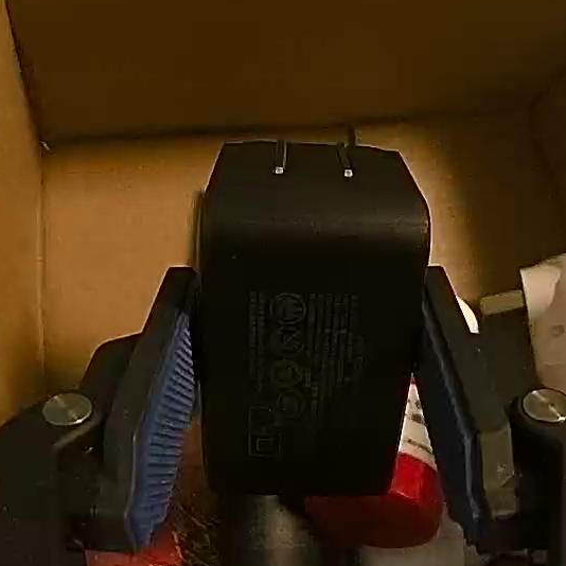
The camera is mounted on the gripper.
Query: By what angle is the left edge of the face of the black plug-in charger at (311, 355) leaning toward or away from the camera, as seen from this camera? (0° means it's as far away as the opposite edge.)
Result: toward by 2 deg
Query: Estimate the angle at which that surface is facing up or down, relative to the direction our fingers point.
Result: down by 3 deg
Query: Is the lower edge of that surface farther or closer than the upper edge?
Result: farther
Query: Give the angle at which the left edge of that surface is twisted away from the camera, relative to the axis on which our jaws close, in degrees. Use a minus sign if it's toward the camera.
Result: 0
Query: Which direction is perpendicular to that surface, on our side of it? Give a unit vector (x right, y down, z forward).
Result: (-0.01, 0.54, -0.84)
